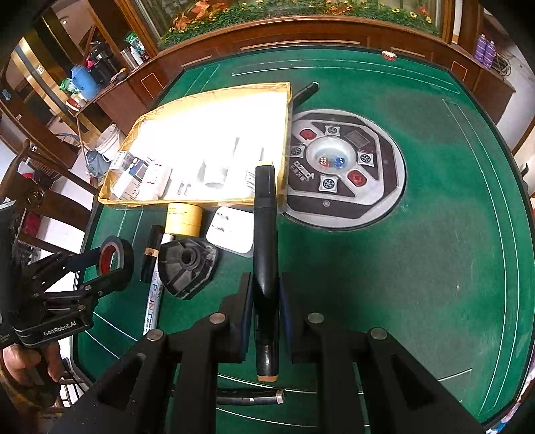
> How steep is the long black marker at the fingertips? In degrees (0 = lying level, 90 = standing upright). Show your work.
Ends: upper column 265, row 164; lower column 267, row 381
Axis, lower to upper (right, down, forward): (-0.01, -0.95, 0.31)
Up: (-0.20, -0.40, -0.89)
Result: 6°
